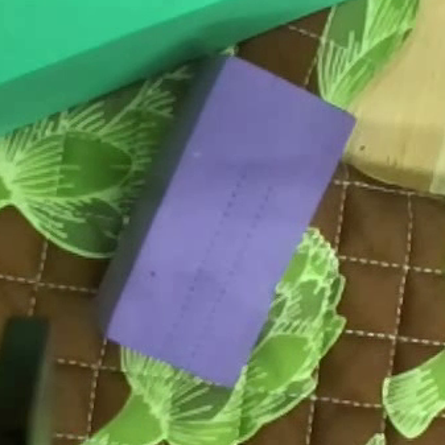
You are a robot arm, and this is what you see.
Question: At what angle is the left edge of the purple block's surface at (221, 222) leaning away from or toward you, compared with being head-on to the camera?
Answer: 10 deg toward.

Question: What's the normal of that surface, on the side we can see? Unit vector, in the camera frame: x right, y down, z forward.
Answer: [0.18, 0.12, -0.98]

